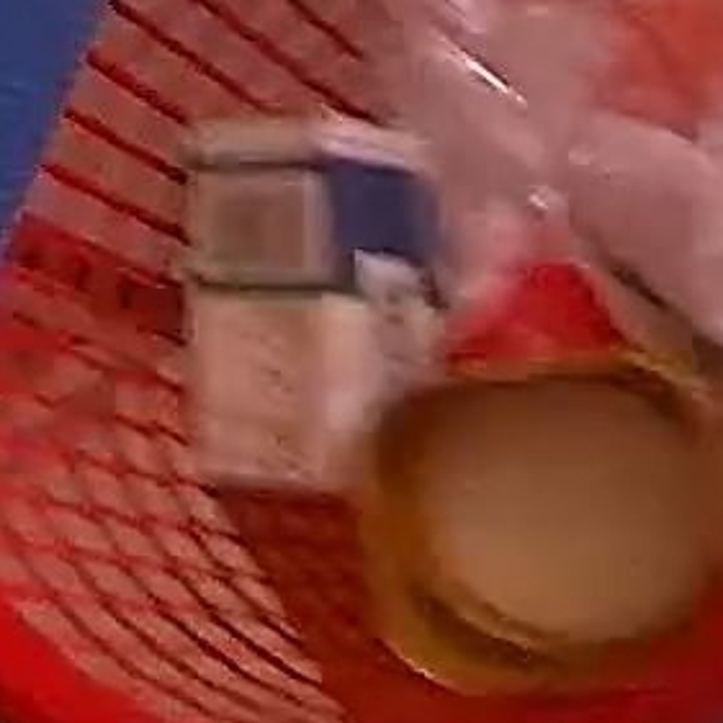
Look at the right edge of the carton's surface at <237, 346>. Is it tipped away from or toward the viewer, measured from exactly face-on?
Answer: toward
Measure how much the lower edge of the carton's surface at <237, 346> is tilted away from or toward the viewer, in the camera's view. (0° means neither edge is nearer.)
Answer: toward by 3°
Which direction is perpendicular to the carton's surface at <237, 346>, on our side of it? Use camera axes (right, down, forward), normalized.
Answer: x=-0.56, y=-0.01, z=-0.83
